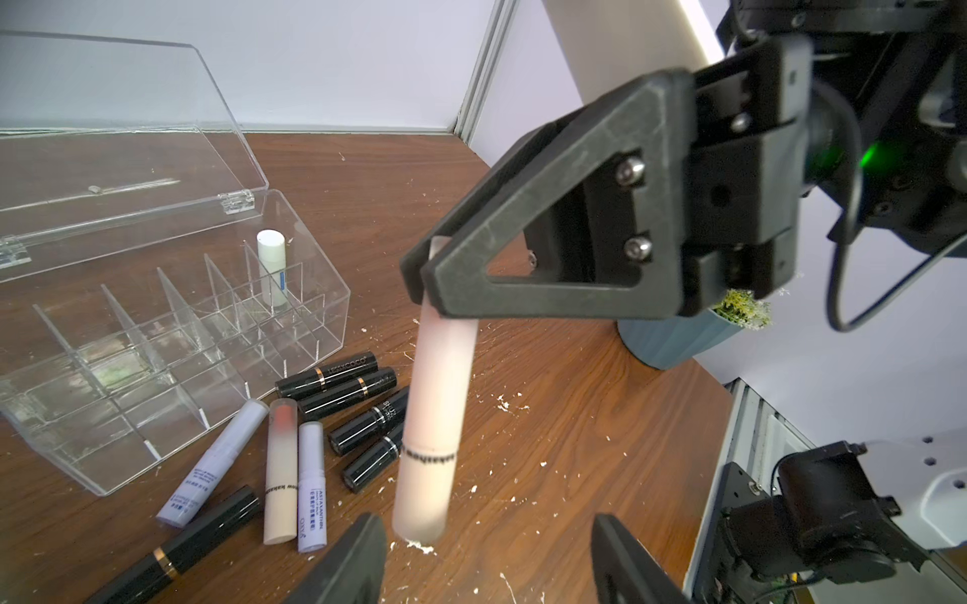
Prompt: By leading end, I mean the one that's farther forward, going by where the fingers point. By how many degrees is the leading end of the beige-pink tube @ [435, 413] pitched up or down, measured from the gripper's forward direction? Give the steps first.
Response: Ends: upper [453, 303]; lower [414, 543]
Axis, lower to upper (right, down, forward): (0.18, -0.98, -0.04)
Fingers: (0.00, -0.39, 0.92)
Result: 70 degrees up

